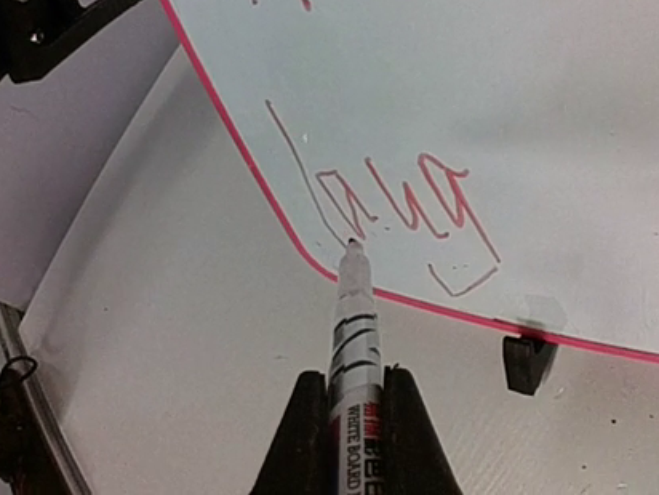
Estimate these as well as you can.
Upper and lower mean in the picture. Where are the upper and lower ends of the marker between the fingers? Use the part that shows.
(355, 241) and (356, 494)

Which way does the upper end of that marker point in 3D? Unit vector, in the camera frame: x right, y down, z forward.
(0.04, -0.45, 0.89)

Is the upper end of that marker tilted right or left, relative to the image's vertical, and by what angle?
0°.

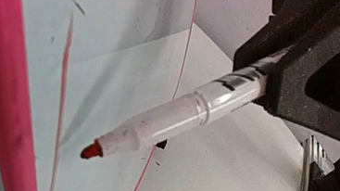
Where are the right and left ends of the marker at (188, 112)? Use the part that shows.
(293, 59) and (81, 157)

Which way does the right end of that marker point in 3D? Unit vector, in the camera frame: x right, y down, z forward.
(0.82, -0.33, 0.47)

